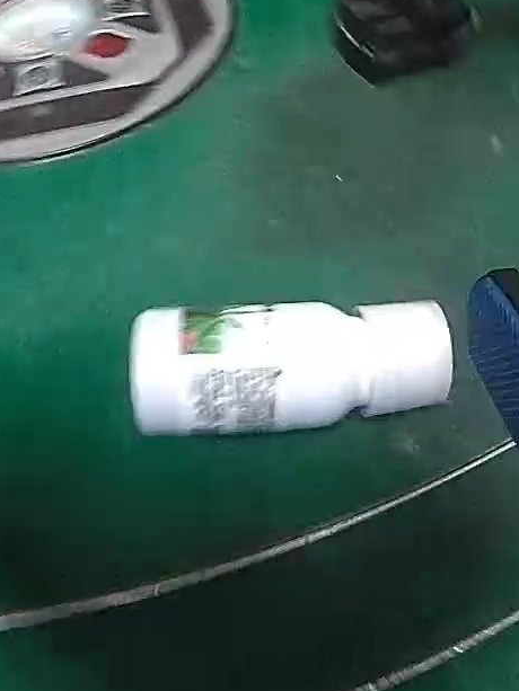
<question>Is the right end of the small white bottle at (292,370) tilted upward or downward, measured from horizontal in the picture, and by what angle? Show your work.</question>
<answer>Ends: right (454,350); left (129,378)
Result: up by 5°</answer>
